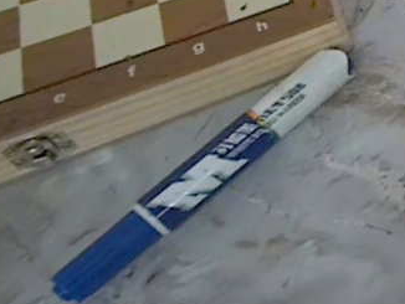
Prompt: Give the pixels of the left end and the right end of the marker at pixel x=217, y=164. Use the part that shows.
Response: x=59, y=296 and x=347, y=56

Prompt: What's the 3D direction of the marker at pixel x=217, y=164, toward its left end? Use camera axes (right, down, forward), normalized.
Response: (-0.74, 0.67, -0.02)

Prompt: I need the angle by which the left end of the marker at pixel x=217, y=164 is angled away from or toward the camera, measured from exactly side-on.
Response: toward by 1°

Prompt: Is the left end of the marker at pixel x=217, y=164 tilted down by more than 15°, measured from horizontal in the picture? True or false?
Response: true

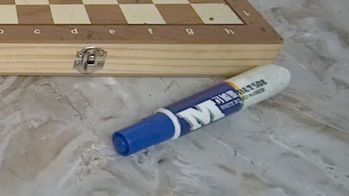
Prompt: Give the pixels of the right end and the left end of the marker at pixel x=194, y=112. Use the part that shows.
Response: x=289, y=71 and x=114, y=146

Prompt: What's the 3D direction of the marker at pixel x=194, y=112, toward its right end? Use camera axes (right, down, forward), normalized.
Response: (0.71, -0.34, 0.62)

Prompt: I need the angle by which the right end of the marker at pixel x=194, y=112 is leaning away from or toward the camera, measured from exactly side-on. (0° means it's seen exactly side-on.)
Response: away by 41°

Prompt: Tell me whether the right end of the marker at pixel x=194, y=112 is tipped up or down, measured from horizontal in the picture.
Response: up

